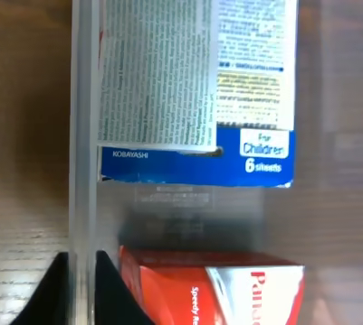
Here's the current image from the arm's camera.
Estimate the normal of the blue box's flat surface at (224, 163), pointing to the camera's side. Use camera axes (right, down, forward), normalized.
(0.42, 0.02, -0.91)

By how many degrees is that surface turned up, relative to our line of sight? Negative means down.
-2

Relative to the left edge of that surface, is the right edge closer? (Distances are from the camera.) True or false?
false

